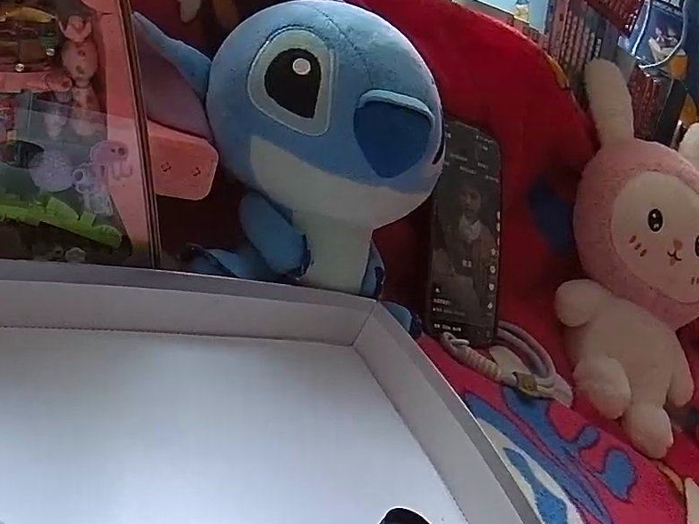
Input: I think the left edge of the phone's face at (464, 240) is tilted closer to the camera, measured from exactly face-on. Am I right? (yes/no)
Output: Yes.
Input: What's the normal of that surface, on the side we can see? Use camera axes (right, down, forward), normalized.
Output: [0.53, 0.01, -0.85]
